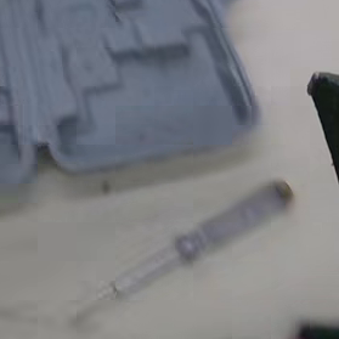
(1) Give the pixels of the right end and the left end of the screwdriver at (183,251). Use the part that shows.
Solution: (290,188) and (70,315)
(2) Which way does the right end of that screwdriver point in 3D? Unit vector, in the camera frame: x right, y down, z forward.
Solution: [0.87, -0.45, 0.21]
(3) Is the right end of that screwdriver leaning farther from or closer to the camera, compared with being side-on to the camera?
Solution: Farther.
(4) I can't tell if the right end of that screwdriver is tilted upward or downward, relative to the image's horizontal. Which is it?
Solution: Up.
